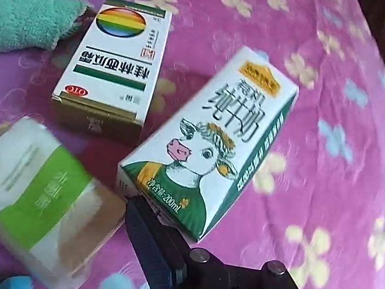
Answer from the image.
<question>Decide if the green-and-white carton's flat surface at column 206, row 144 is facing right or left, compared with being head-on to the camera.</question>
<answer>right</answer>
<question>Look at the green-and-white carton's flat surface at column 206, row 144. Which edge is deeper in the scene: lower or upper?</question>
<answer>upper</answer>
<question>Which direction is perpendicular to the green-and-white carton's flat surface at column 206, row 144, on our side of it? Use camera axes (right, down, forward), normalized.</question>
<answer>x=0.27, y=-0.49, z=-0.83</answer>
